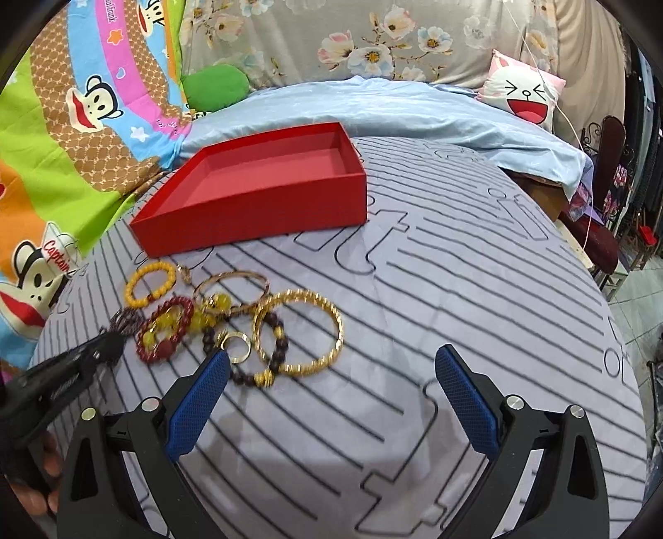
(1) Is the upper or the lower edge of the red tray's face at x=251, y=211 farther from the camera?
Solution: lower
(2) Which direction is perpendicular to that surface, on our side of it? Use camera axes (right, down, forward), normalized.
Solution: [0.05, 0.72, -0.69]
